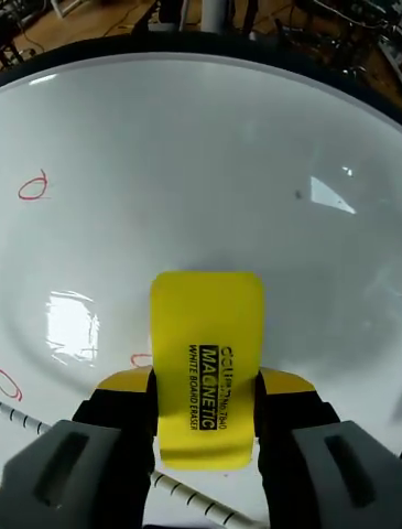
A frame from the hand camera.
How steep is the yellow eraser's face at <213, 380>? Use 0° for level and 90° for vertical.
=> 0°.
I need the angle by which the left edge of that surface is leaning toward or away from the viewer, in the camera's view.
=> Toward the viewer by 5°.
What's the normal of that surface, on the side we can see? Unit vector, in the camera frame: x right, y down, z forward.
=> [0.02, -0.07, -1.00]
